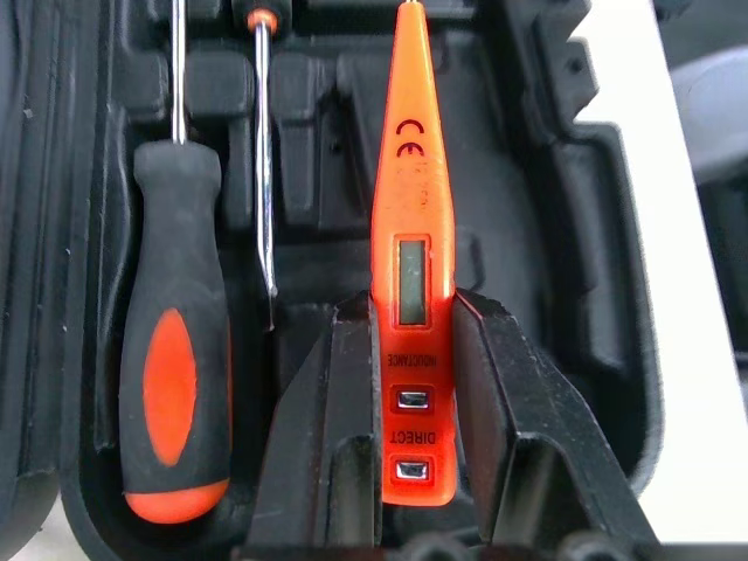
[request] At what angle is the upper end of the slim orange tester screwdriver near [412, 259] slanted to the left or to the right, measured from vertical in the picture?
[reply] 1 degree to the left
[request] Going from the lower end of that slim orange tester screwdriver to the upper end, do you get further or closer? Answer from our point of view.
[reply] Further
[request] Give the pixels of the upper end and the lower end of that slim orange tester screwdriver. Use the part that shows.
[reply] [408, 0] and [415, 506]
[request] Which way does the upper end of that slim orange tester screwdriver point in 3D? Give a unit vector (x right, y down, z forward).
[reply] x=-0.01, y=-1.00, z=0.08
